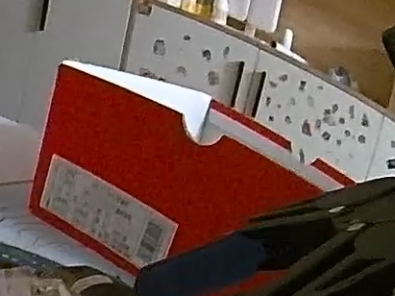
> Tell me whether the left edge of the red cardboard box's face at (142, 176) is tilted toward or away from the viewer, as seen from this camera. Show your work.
Normal (right, down, forward): (-0.35, -0.03, -0.94)
Result: away
